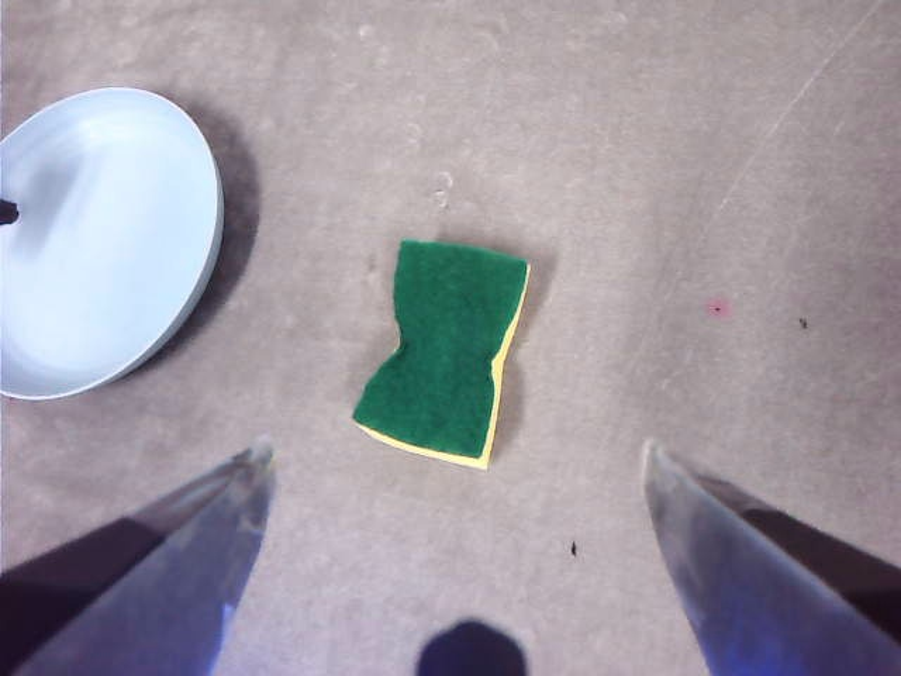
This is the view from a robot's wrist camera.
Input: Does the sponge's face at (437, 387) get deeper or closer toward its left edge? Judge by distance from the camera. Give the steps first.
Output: Normal (right, down, forward): [-0.28, -0.31, -0.91]
Result: deeper
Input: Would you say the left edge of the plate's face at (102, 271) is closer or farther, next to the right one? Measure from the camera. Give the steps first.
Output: Normal (right, down, forward): [-0.23, -0.25, -0.94]
Result: farther
